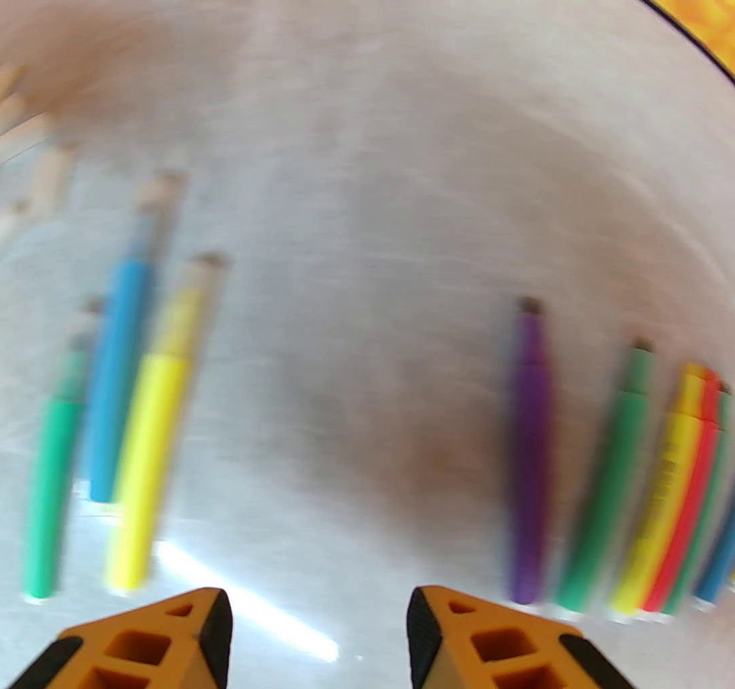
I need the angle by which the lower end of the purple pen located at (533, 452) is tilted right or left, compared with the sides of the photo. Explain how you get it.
Ends: lower (519, 603); upper (527, 298)
Result: left by 2 degrees
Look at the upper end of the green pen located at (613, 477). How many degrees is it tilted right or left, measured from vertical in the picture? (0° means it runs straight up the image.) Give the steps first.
Ends: upper (641, 340); lower (563, 608)
Result: right by 16 degrees
